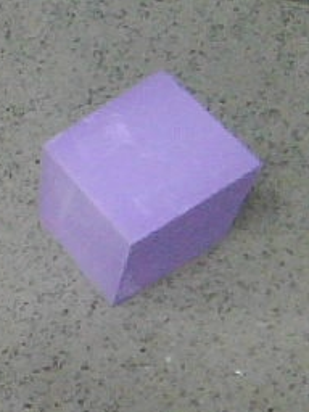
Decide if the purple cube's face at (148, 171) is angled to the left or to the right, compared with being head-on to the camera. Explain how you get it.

Normal (right, down, forward): [0.14, -0.50, -0.85]
Result: to the right

